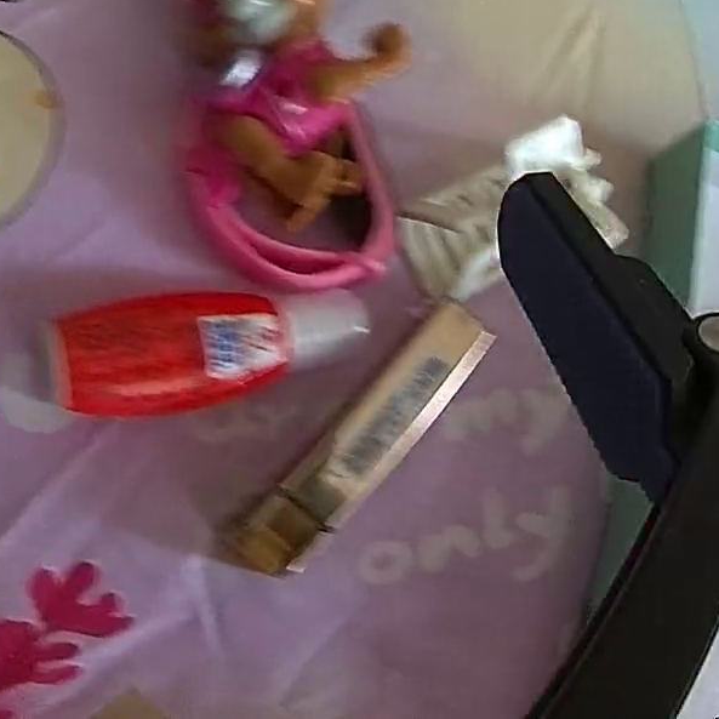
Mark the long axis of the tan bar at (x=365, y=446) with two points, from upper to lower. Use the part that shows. (x=473, y=311) and (x=245, y=571)
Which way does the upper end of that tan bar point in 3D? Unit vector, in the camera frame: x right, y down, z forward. [0.60, -0.71, 0.36]
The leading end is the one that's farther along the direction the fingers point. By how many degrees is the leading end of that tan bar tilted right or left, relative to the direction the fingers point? Right by 47 deg.
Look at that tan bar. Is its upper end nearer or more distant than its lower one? More distant.
